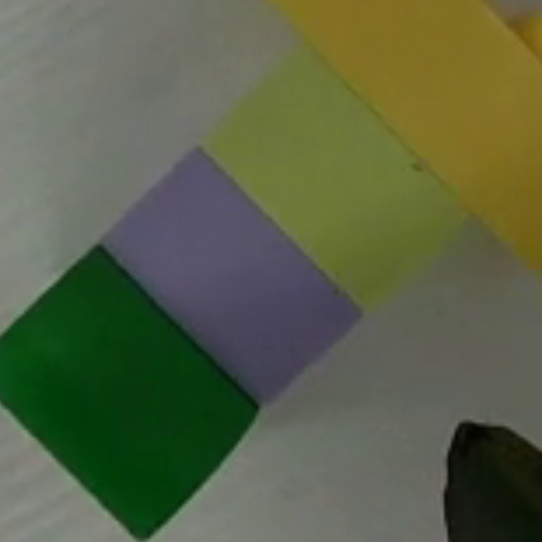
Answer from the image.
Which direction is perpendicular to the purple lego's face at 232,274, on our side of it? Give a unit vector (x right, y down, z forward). (-0.04, 0.15, -0.99)
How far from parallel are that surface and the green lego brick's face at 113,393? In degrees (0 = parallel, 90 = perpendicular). 31°.
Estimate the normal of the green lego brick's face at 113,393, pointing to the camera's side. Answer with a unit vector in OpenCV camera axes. (0.38, -0.19, -0.91)
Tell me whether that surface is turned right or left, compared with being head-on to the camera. Right.
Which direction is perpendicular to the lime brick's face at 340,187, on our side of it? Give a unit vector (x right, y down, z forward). (-0.08, 0.19, -0.98)
